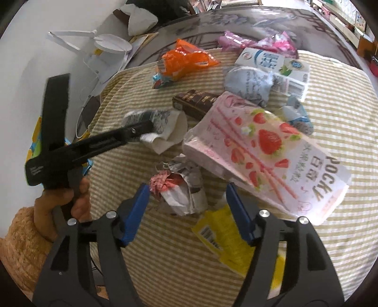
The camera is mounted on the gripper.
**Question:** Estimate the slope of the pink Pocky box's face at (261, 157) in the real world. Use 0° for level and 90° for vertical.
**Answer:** 15 degrees

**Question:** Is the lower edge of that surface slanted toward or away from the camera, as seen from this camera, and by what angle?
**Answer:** 4 degrees toward

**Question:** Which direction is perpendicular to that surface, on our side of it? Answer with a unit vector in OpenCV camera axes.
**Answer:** (-0.53, -0.10, -0.84)

